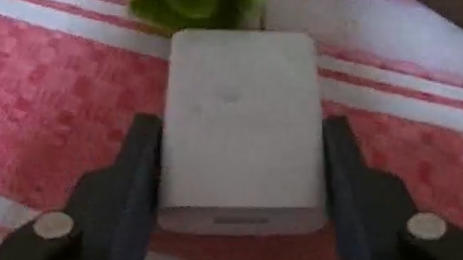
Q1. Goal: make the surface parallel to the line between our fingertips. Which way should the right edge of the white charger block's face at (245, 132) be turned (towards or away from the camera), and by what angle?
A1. turn it 1 degree towards the camera

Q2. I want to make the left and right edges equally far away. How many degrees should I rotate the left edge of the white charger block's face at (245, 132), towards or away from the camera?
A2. turn it 2 degrees away from the camera

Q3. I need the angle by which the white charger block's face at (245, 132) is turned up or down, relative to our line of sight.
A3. 24 degrees up

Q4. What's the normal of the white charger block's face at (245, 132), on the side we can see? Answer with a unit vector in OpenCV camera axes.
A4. x=0.01, y=-0.41, z=-0.91

